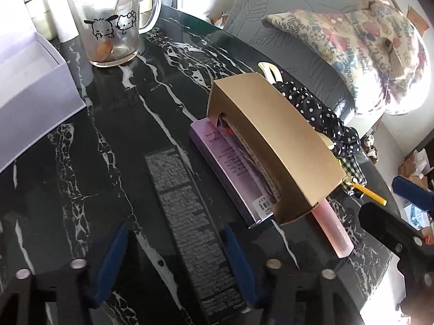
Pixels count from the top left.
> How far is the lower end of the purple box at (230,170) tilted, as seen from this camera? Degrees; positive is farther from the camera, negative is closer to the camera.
-18
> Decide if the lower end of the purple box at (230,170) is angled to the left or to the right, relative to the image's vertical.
right
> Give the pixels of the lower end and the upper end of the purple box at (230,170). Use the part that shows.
(264,220) and (194,121)
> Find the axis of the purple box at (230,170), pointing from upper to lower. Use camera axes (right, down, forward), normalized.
(0.54, 0.76, -0.35)
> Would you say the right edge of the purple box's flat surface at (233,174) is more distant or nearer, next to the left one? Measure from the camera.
more distant
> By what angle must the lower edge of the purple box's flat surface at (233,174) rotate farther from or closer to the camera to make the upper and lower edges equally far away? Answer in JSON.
{"turn": "farther", "degrees": 26}
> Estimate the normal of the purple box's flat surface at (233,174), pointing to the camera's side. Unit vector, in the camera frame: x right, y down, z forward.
(0.13, -0.49, -0.86)
